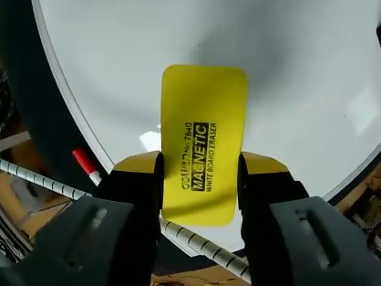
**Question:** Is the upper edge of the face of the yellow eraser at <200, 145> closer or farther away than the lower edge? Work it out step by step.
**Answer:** Normal (right, down, forward): [-0.08, 0.23, -0.97]
Result: Closer

